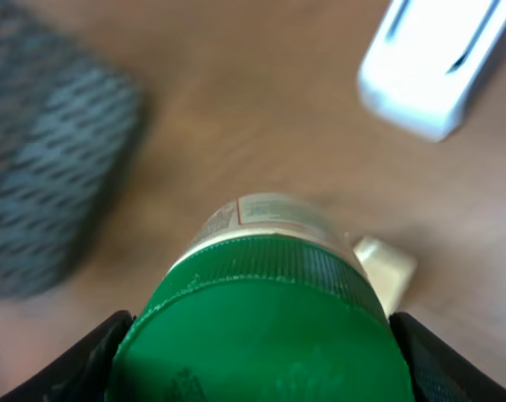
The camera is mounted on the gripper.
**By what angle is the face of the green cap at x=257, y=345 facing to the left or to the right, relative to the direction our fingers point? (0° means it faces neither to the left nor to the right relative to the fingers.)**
left by 1 degree

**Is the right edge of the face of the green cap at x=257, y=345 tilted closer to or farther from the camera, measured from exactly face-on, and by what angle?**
closer by 4 degrees

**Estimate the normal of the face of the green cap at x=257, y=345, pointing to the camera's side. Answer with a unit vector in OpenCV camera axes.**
(-0.07, 0.06, -1.00)

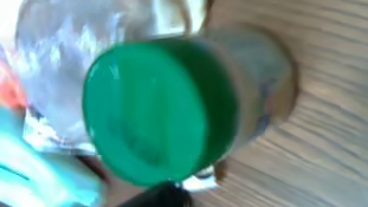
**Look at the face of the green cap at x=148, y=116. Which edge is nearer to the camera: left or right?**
right

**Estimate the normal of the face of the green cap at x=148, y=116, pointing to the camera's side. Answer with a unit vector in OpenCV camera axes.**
(-0.66, 0.24, -0.71)

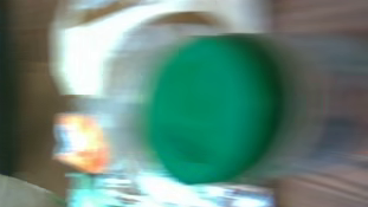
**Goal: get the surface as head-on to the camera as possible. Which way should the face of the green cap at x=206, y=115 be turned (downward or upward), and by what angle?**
turn it up by 1 degree

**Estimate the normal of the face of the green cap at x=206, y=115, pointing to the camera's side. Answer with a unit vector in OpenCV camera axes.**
(-0.72, 0.00, -0.69)

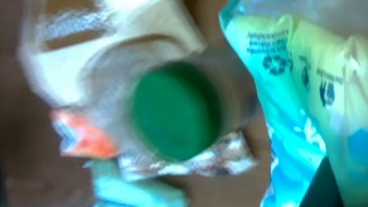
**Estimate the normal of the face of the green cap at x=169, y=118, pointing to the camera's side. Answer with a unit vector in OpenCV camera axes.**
(-0.70, 0.37, -0.62)

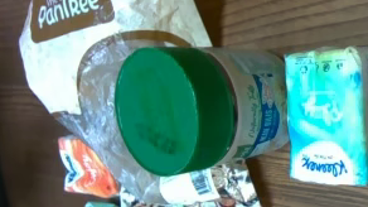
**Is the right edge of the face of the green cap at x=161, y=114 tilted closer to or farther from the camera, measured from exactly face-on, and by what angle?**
closer by 55 degrees

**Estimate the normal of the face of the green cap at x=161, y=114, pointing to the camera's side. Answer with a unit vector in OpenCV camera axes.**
(-0.79, 0.10, -0.61)

